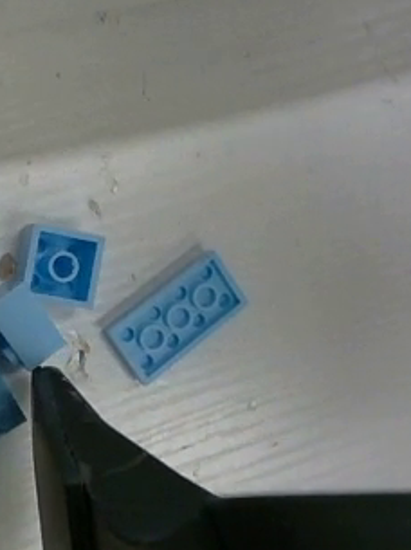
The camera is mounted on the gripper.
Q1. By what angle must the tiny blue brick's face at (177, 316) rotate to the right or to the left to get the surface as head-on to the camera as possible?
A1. turn it left by 24 degrees

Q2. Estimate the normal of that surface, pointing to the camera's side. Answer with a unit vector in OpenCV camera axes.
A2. x=0.44, y=0.00, z=-0.90

